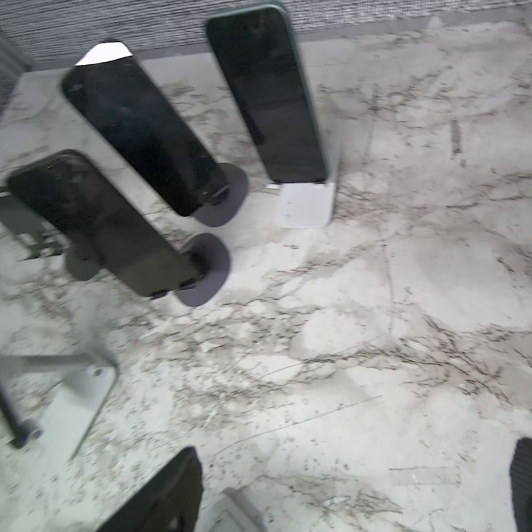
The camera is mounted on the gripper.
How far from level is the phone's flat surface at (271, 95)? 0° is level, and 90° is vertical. 72°
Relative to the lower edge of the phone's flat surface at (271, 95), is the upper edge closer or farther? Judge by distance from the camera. closer
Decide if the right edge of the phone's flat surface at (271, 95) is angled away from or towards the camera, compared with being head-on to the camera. towards
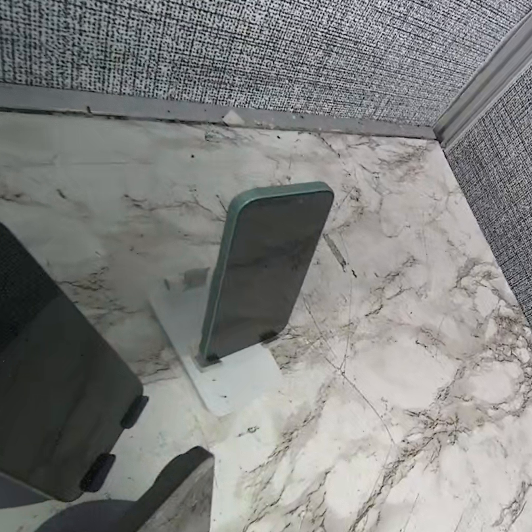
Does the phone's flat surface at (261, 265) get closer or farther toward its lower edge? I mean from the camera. farther
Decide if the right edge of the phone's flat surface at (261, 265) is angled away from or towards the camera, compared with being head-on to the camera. away
